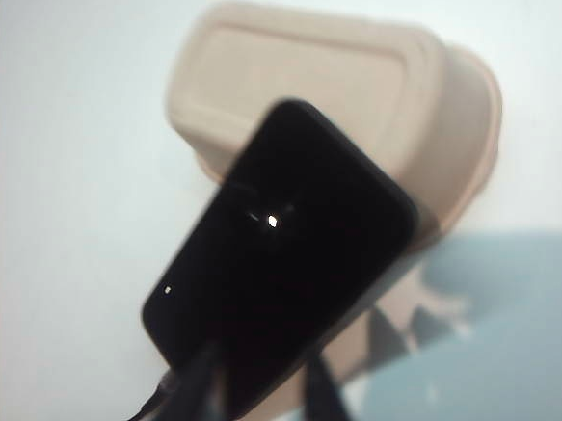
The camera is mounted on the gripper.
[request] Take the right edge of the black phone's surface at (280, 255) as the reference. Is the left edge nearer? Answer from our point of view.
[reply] Nope
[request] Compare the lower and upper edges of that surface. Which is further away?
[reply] Lower
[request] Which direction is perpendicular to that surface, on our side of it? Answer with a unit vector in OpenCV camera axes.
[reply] (-0.51, 0.22, -0.83)
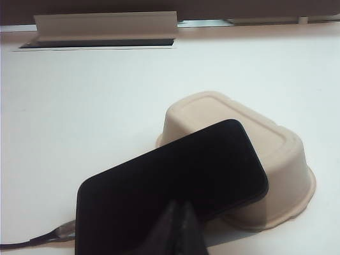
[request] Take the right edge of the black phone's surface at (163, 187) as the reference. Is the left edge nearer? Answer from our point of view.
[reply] Nope
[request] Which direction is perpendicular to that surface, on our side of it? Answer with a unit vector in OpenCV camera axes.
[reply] (-0.37, -0.55, -0.75)
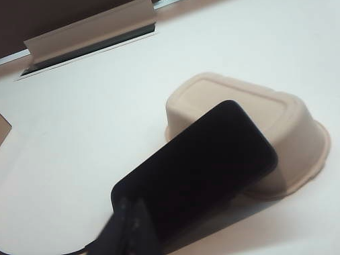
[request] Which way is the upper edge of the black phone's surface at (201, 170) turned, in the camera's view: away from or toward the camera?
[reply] Away
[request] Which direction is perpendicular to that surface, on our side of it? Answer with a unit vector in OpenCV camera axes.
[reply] (-0.52, -0.37, -0.77)
